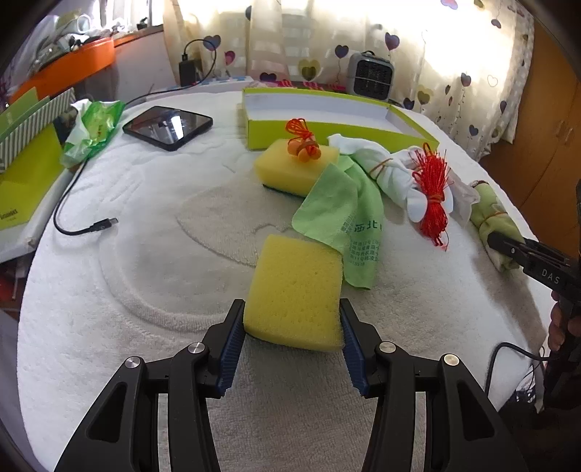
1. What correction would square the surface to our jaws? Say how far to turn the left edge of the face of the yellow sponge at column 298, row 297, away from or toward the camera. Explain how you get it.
Normal (right, down, forward): x=0.08, y=-0.63, z=-0.77
Line between the fingertips: x=1.00, y=0.01, z=0.02
Result: turn it 4° away from the camera
